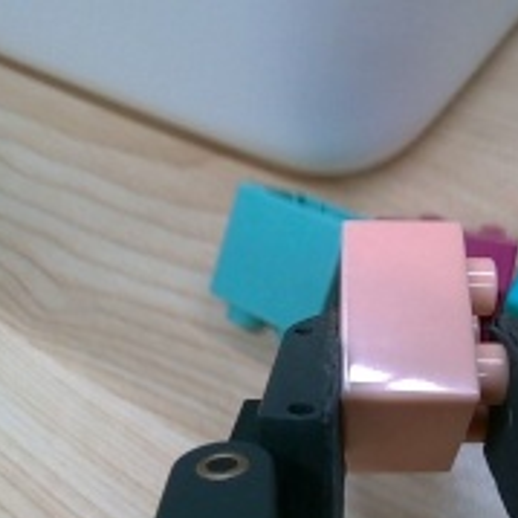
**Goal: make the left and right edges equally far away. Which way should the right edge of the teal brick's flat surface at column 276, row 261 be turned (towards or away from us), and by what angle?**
Turn it 31 deg away from us

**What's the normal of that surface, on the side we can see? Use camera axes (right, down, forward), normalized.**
[-0.54, -0.01, -0.84]

